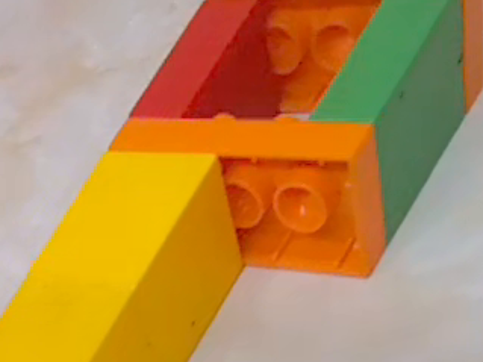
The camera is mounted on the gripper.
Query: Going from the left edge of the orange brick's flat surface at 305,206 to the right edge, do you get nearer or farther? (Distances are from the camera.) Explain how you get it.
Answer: Normal (right, down, forward): [-0.38, 0.64, -0.67]
Result: Nearer.
